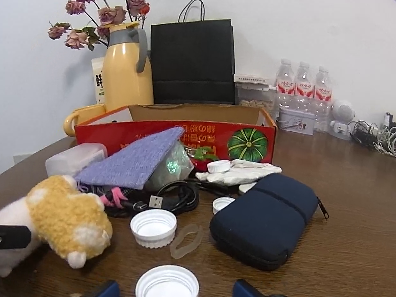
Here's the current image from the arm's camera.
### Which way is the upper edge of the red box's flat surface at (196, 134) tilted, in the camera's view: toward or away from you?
Toward me

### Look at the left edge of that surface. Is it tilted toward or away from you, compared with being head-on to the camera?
Away from me

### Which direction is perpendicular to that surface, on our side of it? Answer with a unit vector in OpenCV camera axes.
[-0.16, 0.33, -0.93]

